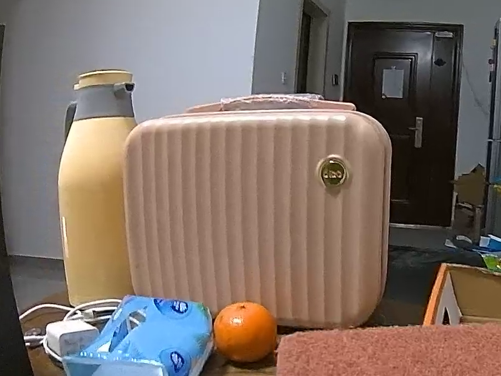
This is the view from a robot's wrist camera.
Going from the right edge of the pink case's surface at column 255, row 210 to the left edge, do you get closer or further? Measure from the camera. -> Further.
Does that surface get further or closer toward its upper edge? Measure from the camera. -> Closer.
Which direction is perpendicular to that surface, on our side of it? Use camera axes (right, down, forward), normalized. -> (-0.36, 0.11, -0.93)
